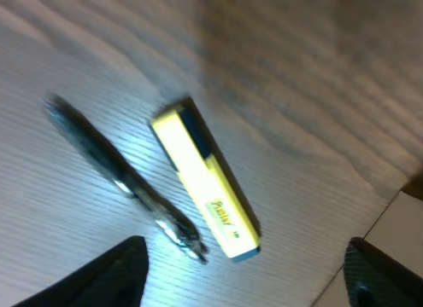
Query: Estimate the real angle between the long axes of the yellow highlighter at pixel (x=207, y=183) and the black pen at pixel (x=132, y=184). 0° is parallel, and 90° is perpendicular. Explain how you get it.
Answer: Ends: lower (x=248, y=259); upper (x=167, y=109)
Axis, upper to lower (right, down, forward): x=0.42, y=0.84, z=0.34
Other ends: left (x=44, y=98); right (x=209, y=257)
Other axis, right to left: x=-0.60, y=-0.73, z=-0.32
Result: 12 deg
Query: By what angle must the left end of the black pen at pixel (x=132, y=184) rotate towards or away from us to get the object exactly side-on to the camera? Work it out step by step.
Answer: Ends: left (x=44, y=98); right (x=209, y=257)
Axis, right to left (right, down, forward): x=-0.60, y=-0.73, z=-0.32
Result: turn it away from us by 14 deg
